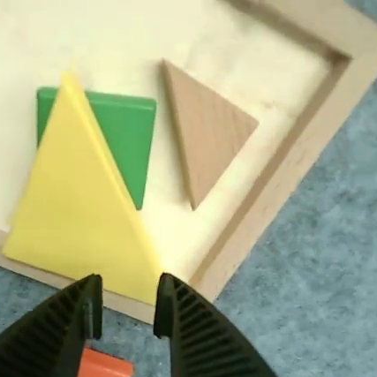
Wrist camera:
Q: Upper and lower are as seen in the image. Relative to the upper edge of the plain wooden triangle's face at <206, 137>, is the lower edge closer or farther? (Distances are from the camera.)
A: farther
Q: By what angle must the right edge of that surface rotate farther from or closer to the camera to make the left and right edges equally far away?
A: turn it closer to the camera by 12°
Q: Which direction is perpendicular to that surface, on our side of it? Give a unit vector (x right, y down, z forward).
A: x=0.15, y=0.40, z=-0.90
